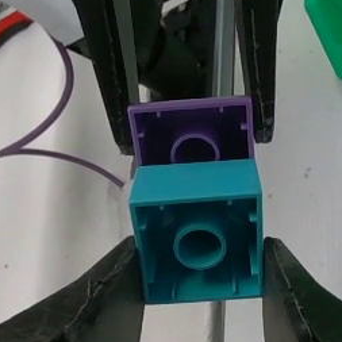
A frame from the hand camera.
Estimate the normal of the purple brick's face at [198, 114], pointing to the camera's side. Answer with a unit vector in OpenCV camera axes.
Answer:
[-0.07, 0.61, -0.79]
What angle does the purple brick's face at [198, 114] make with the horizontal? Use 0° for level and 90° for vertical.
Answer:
67°
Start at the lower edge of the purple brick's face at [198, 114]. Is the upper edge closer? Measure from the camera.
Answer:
Yes
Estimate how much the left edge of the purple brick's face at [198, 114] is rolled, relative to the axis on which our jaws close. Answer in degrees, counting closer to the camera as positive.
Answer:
1
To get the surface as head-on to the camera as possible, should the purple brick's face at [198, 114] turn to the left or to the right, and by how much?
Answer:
Turn it 2° to the right
